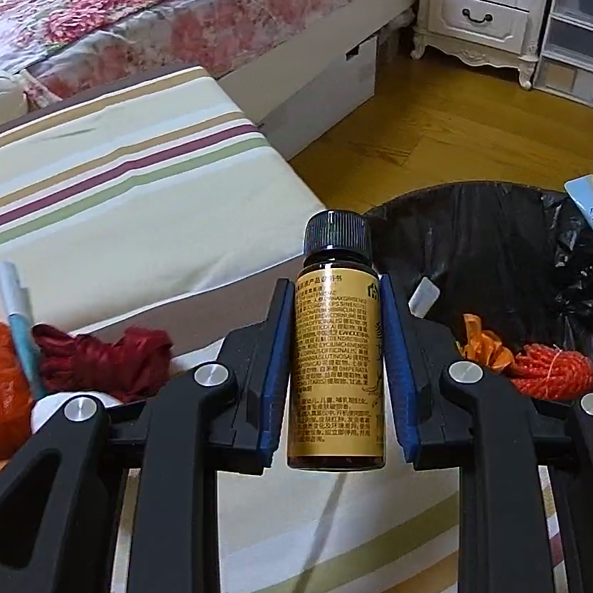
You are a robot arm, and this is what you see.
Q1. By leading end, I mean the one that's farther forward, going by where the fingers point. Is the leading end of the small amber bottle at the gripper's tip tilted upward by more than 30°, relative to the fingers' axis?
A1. Yes

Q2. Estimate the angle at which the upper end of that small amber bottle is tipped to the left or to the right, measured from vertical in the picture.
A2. Right by 1°

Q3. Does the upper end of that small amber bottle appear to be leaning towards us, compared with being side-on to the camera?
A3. No

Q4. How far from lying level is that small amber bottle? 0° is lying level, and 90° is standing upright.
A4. 12°

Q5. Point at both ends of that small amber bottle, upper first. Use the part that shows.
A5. column 338, row 210 and column 336, row 470

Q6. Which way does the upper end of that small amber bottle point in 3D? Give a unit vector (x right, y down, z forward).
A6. (0.05, -0.93, 0.36)

